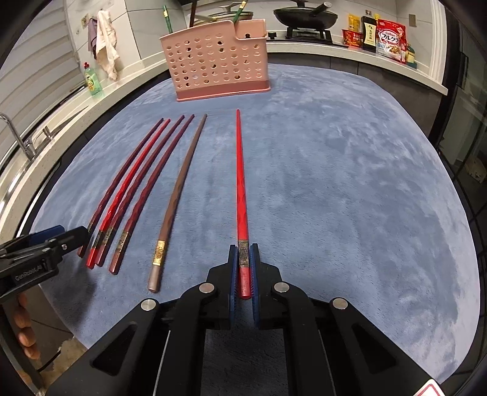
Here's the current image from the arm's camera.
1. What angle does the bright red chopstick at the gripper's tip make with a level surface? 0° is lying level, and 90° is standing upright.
0°
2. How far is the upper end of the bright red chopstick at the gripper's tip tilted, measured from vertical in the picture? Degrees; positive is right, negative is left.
-2
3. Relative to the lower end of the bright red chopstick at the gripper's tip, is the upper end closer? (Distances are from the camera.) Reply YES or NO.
NO
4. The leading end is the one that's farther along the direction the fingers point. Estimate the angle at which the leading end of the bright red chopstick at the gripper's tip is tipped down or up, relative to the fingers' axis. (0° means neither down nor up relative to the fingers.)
up by 38°
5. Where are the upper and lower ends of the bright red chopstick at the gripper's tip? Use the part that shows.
(237, 109) and (245, 299)
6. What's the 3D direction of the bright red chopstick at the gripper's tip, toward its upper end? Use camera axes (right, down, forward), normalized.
x=-0.04, y=-0.78, z=0.63
